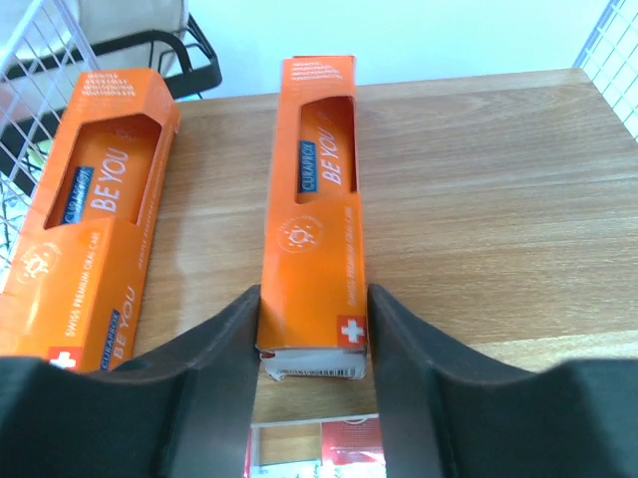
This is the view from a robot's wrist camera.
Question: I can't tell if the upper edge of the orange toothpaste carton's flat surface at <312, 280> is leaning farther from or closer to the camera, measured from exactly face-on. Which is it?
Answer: Farther from the camera.

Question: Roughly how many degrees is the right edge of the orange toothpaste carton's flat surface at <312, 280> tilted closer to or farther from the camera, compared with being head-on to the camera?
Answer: 2° closer to the camera.

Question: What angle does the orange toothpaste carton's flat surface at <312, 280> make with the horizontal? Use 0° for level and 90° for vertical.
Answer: 2°.

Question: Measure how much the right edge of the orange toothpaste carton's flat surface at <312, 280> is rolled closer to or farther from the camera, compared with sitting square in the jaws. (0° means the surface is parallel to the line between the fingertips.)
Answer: 1° closer to the camera.

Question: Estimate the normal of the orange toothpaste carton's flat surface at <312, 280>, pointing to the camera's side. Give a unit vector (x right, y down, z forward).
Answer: [-0.02, -0.52, -0.85]

